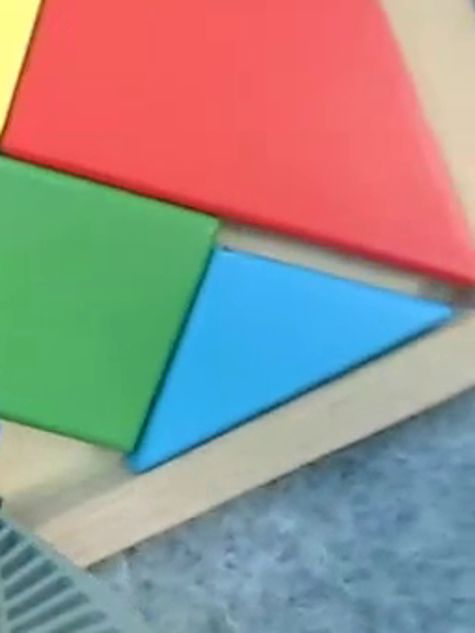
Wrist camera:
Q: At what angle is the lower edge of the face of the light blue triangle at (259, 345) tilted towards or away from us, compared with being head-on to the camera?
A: away by 15 degrees
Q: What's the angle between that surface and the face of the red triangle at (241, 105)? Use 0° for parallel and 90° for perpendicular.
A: 1 degree
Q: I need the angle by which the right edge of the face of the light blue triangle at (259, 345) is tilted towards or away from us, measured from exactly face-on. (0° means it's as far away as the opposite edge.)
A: away by 21 degrees
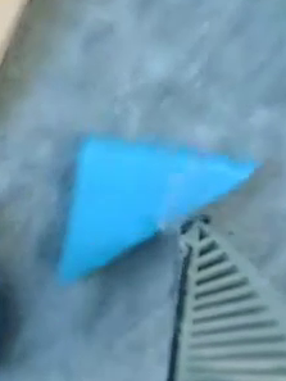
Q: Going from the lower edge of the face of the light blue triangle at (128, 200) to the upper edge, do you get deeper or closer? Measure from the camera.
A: closer
